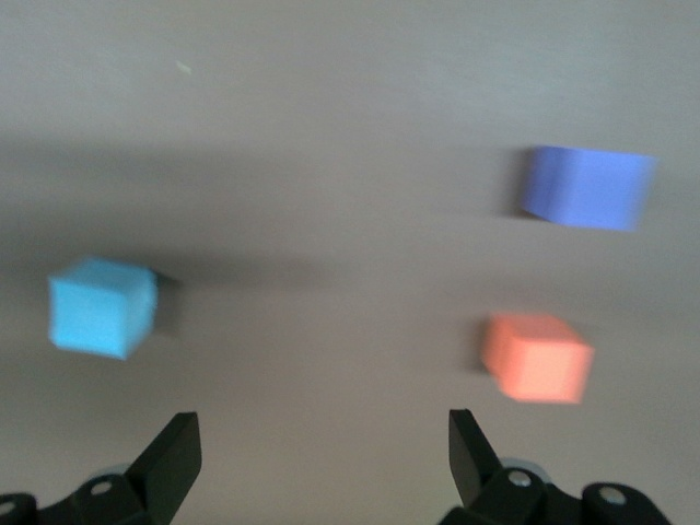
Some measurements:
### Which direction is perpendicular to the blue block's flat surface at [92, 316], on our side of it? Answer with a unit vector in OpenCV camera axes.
x=0.04, y=0.30, z=-0.95

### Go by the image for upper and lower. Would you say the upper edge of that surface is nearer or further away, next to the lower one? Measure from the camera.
nearer

